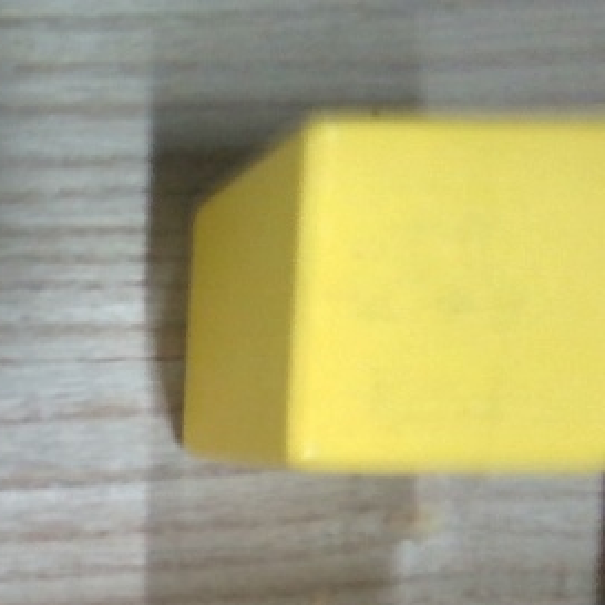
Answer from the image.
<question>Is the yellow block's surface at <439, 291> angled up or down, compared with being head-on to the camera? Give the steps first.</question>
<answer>Normal (right, down, forward): [0.39, -0.15, -0.91]
Result: Up</answer>
